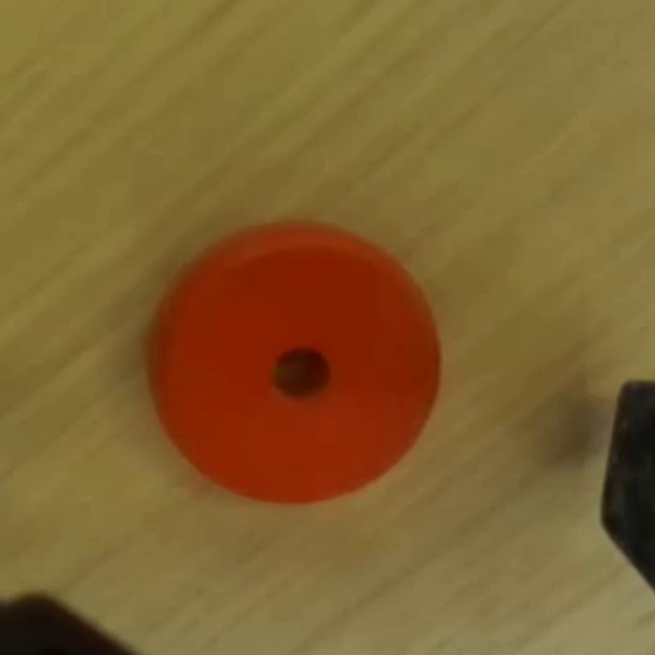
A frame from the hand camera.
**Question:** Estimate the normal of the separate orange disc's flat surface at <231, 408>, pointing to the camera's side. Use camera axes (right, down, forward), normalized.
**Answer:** [0.20, 0.31, -0.93]

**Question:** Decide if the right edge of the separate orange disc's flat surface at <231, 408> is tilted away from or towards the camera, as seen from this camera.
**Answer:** away

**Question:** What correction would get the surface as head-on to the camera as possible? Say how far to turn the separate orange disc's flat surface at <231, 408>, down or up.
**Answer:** turn it up by 22 degrees

